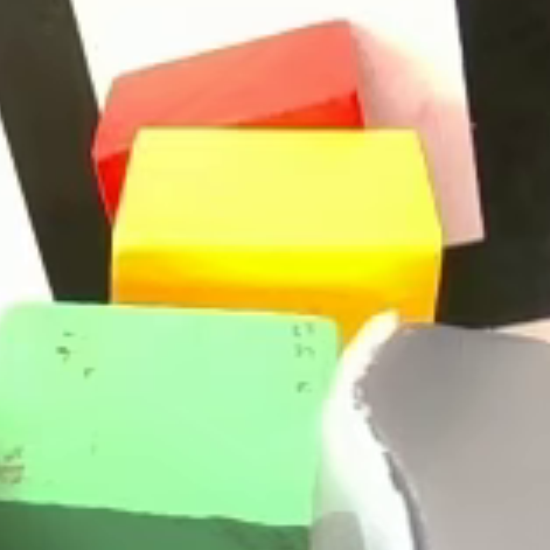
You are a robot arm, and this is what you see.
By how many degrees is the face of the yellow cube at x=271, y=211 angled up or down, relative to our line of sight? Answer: up by 66°
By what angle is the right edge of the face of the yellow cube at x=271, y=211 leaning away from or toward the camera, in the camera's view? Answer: away from the camera by 2°
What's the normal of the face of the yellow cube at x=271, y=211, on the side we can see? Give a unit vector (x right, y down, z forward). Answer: x=0.02, y=-0.89, z=-0.45
